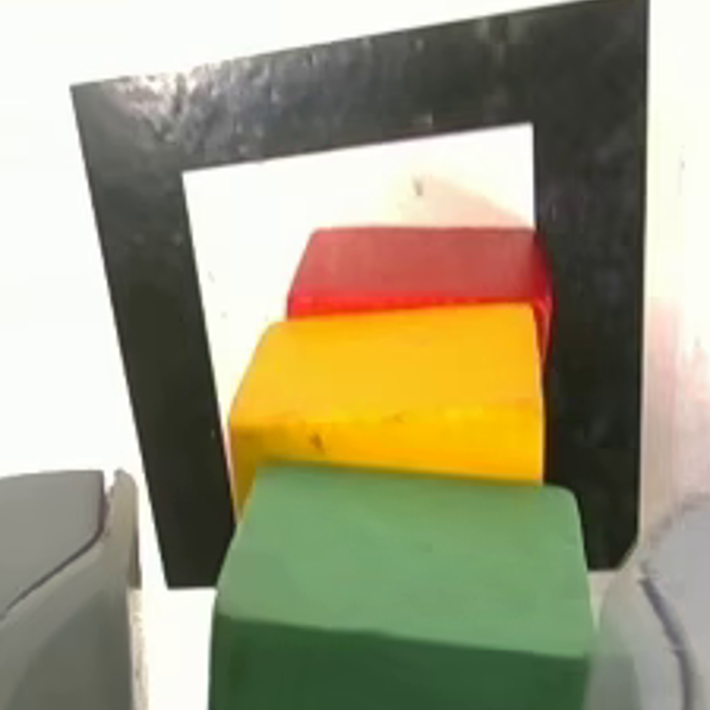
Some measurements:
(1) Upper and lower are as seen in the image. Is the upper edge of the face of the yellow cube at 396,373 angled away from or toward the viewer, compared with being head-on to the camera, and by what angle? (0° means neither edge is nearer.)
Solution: away from the viewer by 68°
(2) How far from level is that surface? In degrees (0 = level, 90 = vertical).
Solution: 89°
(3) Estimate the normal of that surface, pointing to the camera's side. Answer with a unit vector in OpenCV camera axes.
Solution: (-0.06, -0.93, -0.35)
